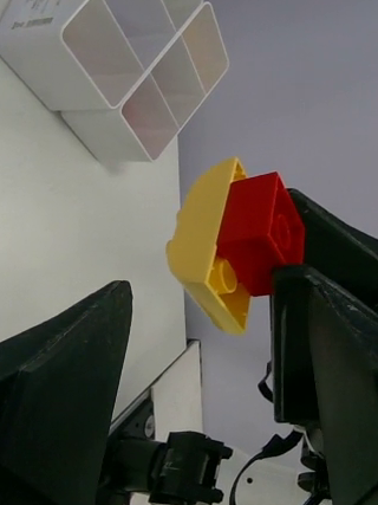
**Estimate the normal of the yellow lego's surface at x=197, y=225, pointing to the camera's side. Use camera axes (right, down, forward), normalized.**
[-0.43, -0.63, -0.64]

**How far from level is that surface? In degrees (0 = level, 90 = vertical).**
80°

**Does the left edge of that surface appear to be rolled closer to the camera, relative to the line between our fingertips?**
no

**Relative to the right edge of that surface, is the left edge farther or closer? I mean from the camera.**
farther

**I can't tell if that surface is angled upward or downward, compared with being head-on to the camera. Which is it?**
upward

